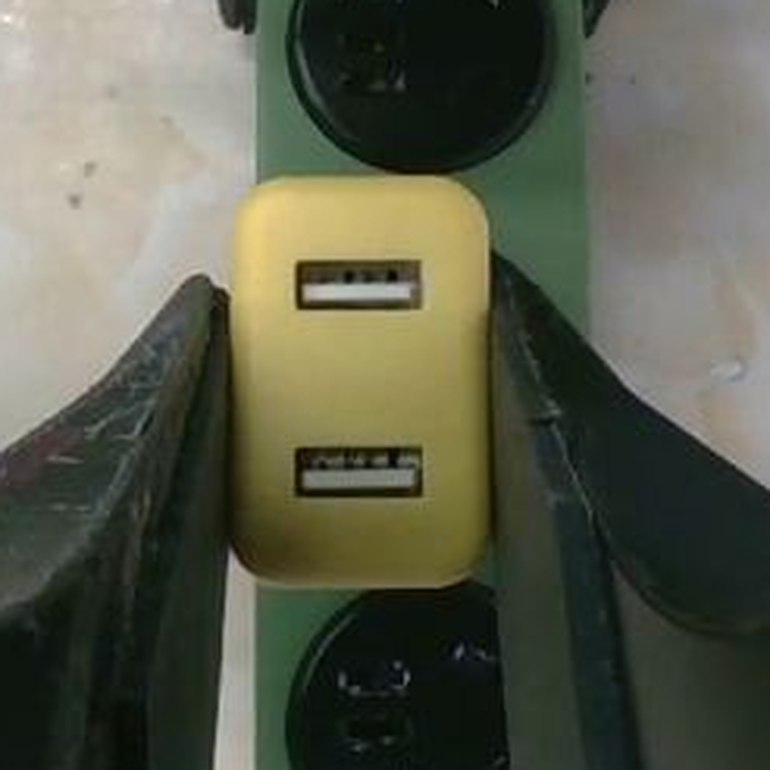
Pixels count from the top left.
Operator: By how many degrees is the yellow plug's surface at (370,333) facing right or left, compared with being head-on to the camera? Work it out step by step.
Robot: Normal (right, down, forward): [0.04, 0.04, -1.00]
Result: 2° right
